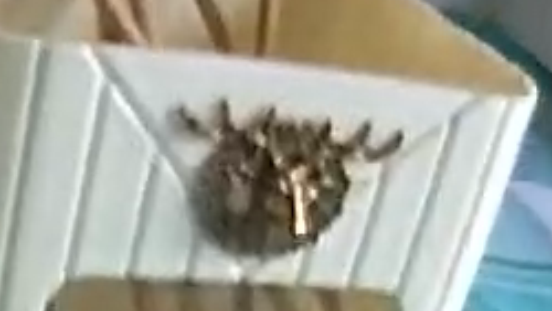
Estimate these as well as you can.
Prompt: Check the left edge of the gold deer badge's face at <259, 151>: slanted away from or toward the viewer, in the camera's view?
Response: toward

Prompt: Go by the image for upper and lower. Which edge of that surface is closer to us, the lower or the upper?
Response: upper

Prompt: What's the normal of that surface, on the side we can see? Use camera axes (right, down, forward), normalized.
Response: (0.38, 0.41, -0.83)

